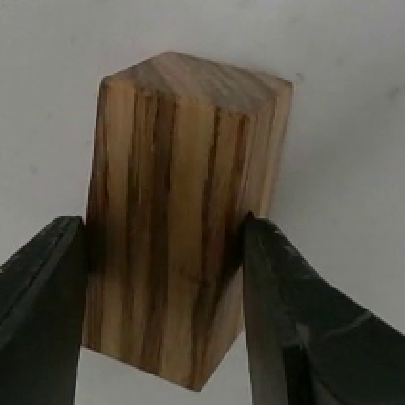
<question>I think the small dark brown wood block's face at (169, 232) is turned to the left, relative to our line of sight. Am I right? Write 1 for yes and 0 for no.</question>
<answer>1</answer>
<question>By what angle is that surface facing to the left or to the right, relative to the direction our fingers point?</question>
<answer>20° left</answer>
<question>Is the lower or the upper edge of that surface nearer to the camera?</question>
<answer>Upper</answer>
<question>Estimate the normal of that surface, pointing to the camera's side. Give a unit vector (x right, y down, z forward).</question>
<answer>x=-0.27, y=0.35, z=-0.90</answer>
